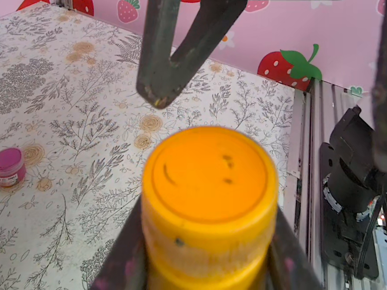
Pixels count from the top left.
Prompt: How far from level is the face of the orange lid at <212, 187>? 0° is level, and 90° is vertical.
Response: 8 degrees

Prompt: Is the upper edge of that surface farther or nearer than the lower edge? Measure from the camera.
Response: Farther

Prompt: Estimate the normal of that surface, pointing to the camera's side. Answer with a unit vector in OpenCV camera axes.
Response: (-0.01, -0.66, -0.75)

